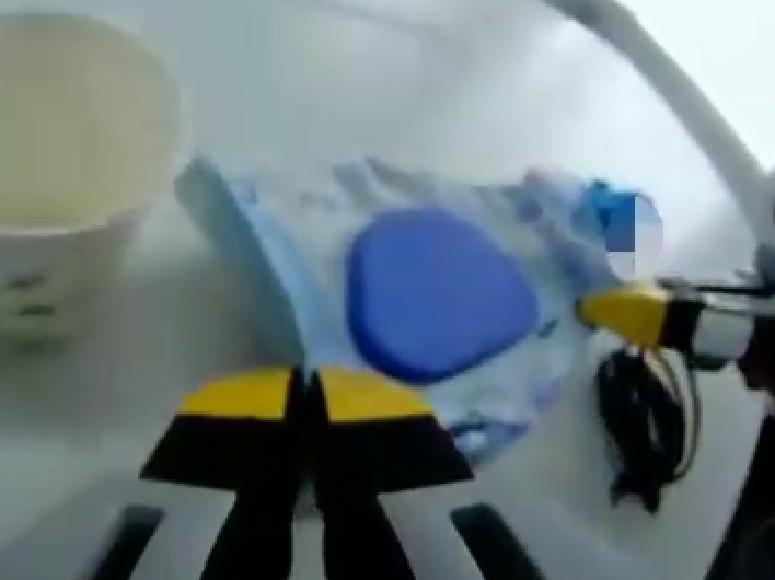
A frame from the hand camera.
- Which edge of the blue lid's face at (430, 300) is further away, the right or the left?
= Right
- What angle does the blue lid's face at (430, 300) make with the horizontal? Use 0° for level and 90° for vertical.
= 3°
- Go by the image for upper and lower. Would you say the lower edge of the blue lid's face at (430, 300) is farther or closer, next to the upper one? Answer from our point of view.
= Closer
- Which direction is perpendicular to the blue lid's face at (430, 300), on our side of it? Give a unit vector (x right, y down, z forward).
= x=0.54, y=-0.42, z=-0.73
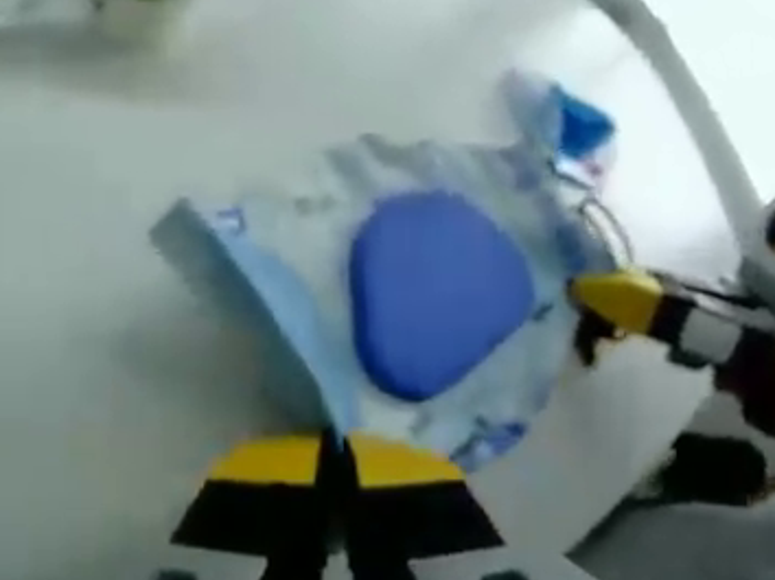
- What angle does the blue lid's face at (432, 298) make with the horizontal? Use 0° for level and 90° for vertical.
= 3°
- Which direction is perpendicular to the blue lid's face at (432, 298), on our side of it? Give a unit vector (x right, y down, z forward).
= x=0.56, y=-0.34, z=-0.75
